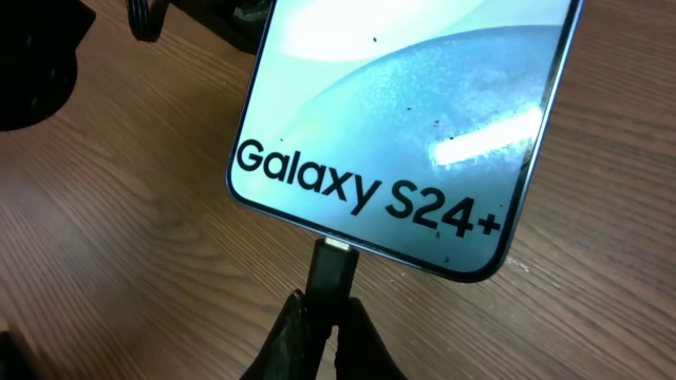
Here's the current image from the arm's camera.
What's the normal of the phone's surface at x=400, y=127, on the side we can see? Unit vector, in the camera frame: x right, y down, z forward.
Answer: (-0.29, -0.05, -0.96)
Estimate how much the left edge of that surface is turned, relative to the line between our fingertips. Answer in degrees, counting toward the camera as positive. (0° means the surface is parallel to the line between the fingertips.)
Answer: -17
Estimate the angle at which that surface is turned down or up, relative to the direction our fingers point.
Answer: up by 28°
